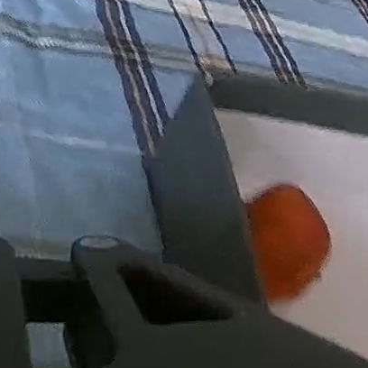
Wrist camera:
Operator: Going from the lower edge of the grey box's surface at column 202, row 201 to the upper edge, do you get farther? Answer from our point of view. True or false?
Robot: true
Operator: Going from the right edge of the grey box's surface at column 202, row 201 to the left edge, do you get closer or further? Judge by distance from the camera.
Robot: further
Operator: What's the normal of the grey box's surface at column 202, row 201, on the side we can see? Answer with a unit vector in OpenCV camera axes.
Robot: (-0.88, -0.10, -0.47)
